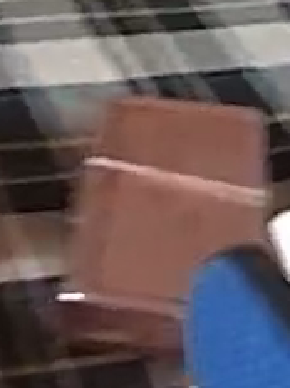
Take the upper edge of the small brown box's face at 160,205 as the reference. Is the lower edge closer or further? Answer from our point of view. closer
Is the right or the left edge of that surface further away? right
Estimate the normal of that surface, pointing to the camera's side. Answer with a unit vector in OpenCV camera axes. [0.18, -0.73, -0.66]
